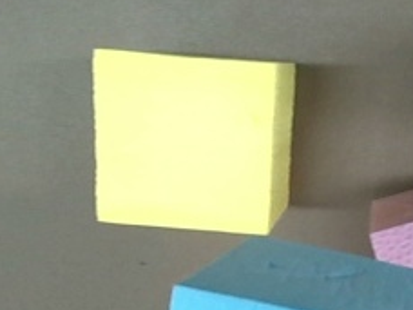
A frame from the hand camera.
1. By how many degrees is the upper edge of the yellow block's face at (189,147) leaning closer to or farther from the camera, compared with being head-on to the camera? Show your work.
Normal (right, down, forward): x=-0.21, y=0.13, z=-0.97
Result: 7° closer
